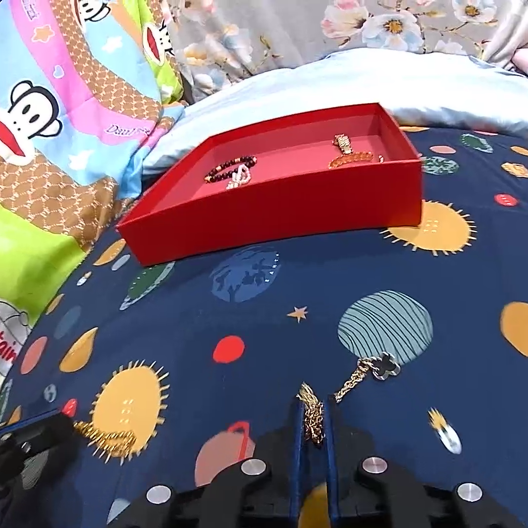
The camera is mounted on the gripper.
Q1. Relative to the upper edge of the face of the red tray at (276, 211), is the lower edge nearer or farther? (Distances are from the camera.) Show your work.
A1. Normal (right, down, forward): (-0.16, 0.67, -0.73)
Result: Farther.

